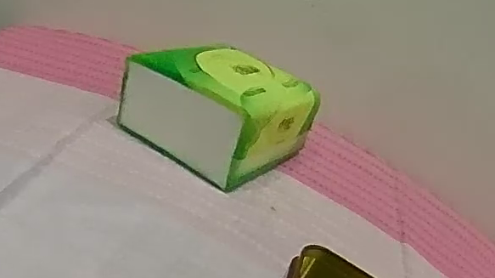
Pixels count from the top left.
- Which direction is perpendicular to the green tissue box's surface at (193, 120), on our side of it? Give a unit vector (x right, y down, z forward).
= x=-0.44, y=0.18, z=-0.88
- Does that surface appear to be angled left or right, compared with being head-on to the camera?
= Left.
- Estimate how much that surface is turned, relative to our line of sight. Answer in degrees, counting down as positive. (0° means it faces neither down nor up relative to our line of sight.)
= 12
